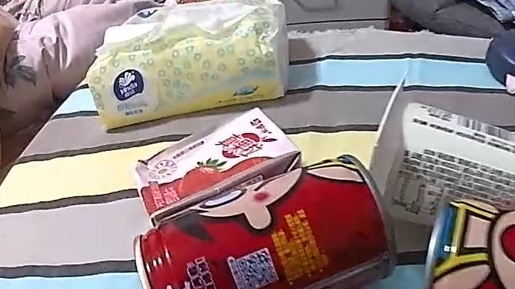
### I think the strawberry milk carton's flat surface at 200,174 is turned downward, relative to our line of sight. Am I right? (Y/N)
N

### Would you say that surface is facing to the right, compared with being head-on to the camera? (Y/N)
N

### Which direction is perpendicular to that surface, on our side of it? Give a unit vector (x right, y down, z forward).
(-0.19, -0.85, -0.49)

